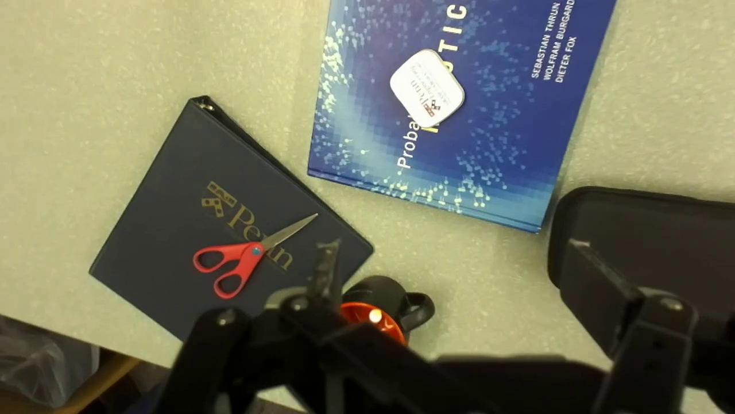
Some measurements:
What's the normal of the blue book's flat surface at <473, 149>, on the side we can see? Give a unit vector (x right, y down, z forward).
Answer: (-0.24, 0.26, -0.94)
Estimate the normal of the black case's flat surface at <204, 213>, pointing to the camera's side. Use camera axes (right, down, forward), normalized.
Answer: (-0.15, 0.36, -0.92)
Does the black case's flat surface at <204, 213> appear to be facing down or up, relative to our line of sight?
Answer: Down.
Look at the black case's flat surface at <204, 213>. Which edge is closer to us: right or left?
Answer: The right edge.
